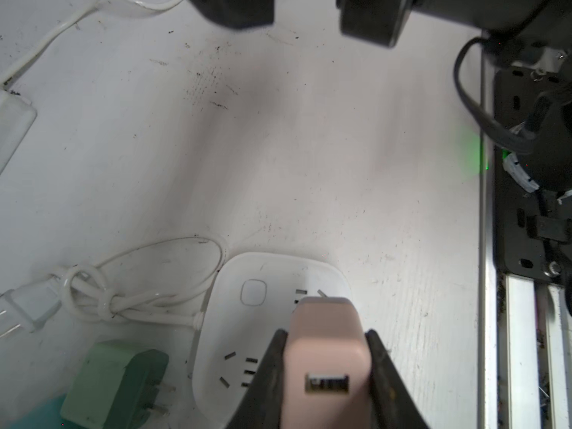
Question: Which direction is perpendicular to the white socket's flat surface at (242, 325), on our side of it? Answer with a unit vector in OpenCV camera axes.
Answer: (-0.16, -0.23, -0.96)

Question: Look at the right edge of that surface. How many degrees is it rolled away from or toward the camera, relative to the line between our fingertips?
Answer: 1° toward

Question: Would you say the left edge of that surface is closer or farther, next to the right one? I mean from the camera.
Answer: farther

